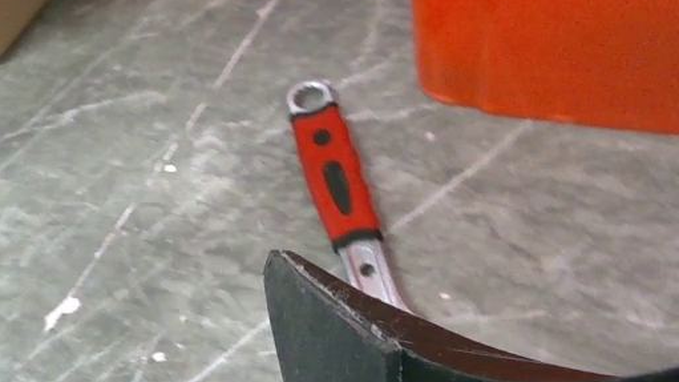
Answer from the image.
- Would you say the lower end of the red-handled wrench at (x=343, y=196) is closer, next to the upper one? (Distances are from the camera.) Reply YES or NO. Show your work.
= Ends: lower (x=385, y=316); upper (x=301, y=83)
Axis, upper to lower (right, down, forward): [0.28, 0.84, -0.47]
Result: YES
